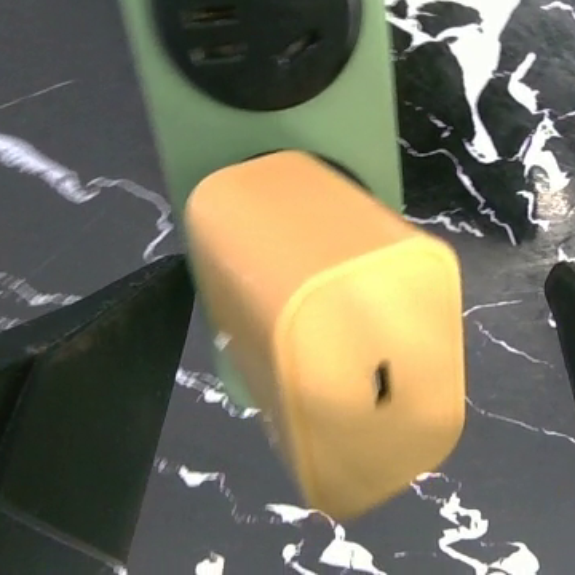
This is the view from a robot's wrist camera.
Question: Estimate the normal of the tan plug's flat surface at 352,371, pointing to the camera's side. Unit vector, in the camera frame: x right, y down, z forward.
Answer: x=0.36, y=0.44, z=-0.82

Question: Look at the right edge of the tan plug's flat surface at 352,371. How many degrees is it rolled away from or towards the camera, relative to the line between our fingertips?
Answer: 29° away

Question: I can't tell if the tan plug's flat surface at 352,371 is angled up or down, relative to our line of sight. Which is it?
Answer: down

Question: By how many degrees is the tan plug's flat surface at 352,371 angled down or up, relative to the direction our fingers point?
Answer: 29° up

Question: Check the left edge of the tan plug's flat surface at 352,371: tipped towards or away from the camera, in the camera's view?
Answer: towards

